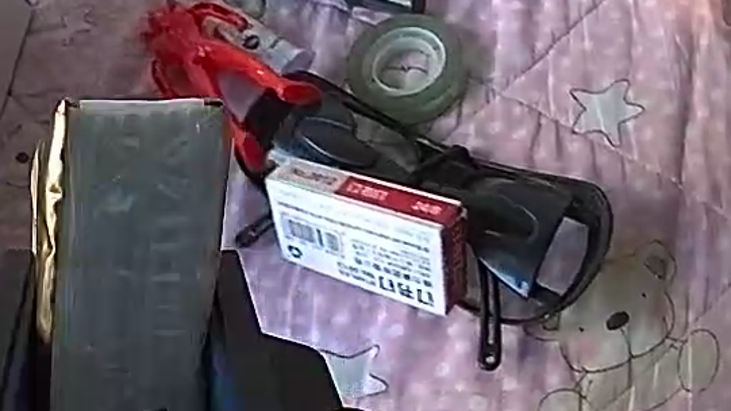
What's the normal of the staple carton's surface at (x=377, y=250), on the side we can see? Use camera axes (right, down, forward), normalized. [-0.53, 0.58, -0.62]
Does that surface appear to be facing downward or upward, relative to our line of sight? downward
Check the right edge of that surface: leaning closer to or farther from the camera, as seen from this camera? closer to the camera
